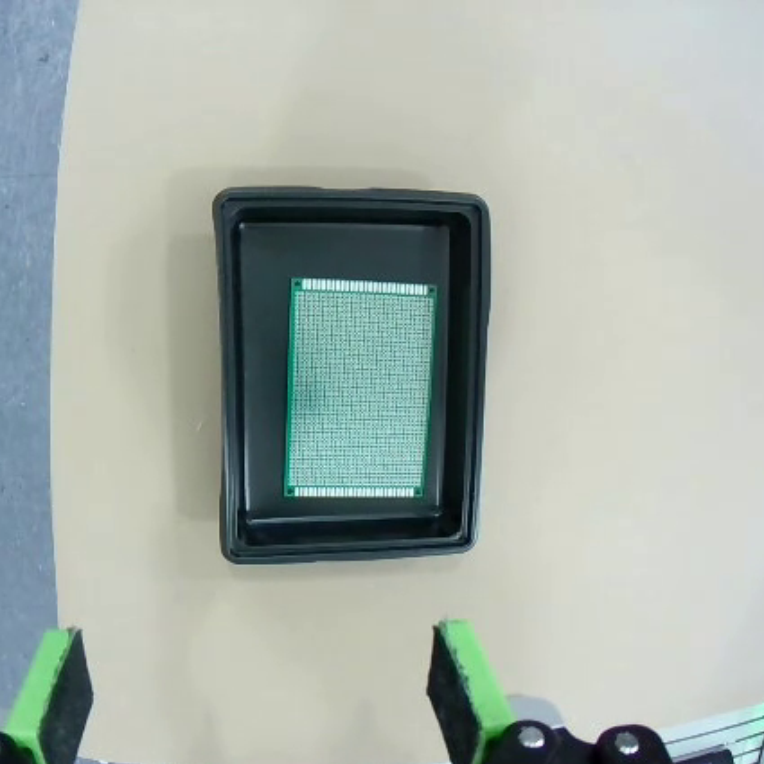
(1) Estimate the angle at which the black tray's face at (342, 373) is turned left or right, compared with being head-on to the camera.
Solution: right by 10°
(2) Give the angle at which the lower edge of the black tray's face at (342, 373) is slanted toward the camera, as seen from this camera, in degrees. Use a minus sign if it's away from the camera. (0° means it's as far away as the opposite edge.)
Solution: -7
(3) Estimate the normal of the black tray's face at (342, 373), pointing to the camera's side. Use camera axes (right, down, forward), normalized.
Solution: [0.23, 0.14, -0.96]
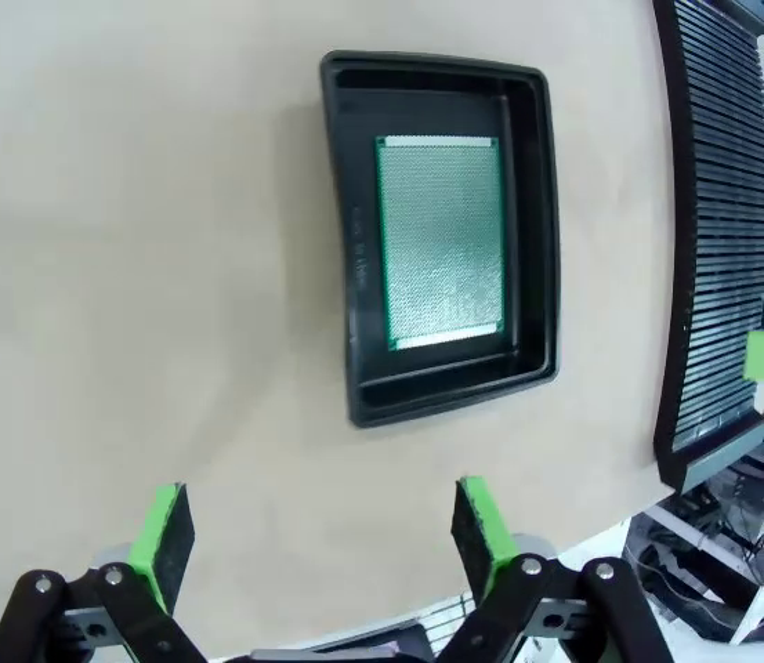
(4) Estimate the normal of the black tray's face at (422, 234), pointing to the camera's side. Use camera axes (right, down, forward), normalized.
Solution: [0.38, 0.22, -0.90]
